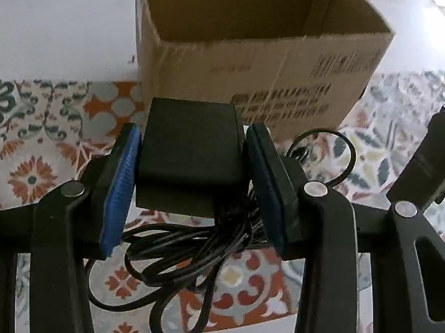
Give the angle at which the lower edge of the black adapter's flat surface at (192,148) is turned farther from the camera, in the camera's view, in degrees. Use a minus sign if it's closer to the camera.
-32
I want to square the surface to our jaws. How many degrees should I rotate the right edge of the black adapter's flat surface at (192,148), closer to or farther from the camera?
turn it closer to the camera by 2°
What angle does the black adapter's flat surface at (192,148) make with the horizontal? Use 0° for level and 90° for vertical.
2°
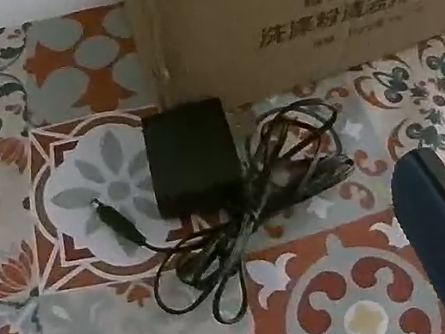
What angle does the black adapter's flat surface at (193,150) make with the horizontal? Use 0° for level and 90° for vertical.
3°
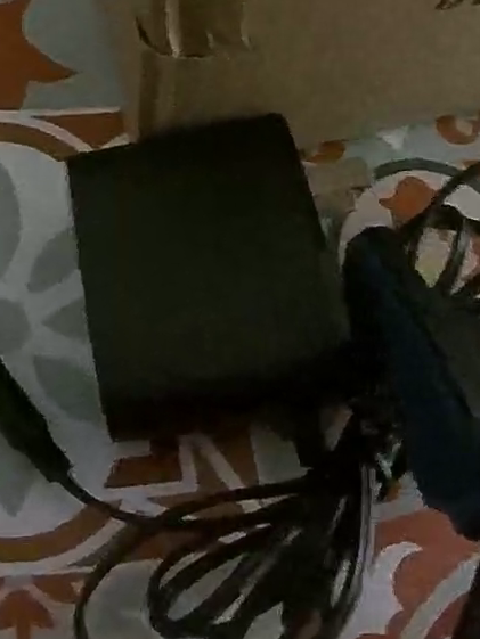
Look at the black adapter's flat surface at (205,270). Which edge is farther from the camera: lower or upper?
upper
